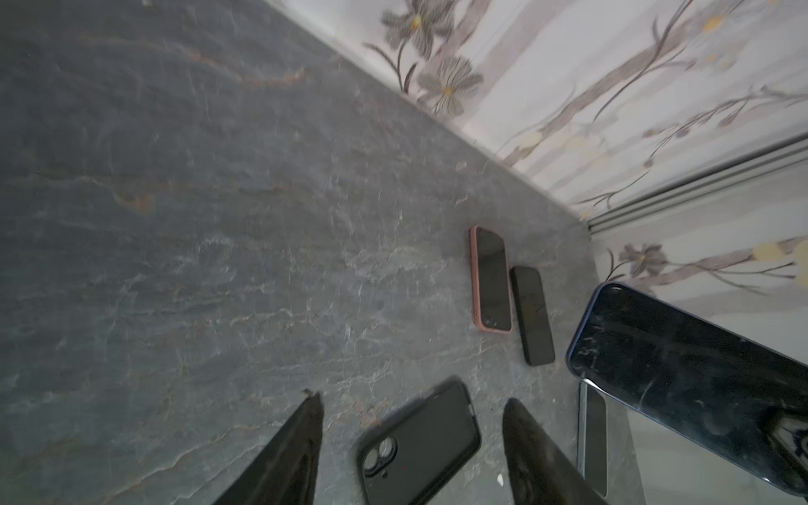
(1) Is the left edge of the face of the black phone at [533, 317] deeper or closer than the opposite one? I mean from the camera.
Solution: closer
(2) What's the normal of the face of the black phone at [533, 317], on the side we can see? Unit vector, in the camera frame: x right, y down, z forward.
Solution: [0.56, -0.27, -0.79]
